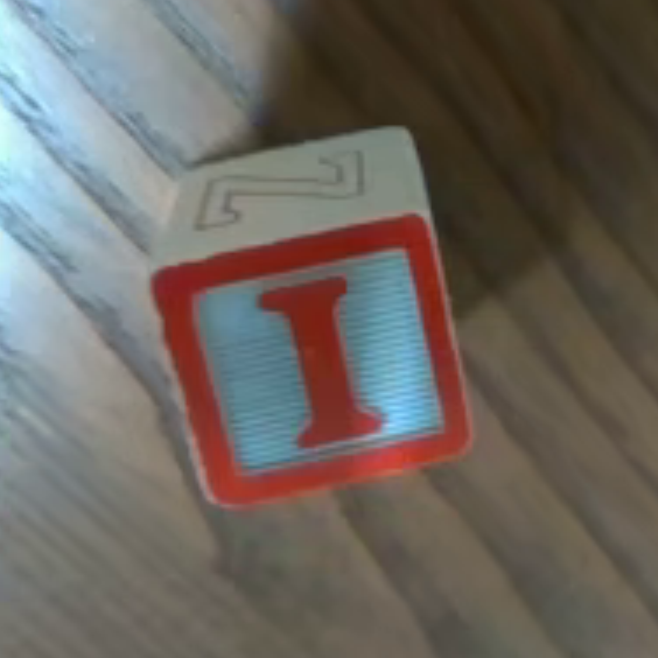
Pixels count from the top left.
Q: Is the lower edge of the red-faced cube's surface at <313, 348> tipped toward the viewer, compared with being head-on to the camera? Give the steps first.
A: Normal (right, down, forward): (0.02, 0.43, -0.90)
Result: No.
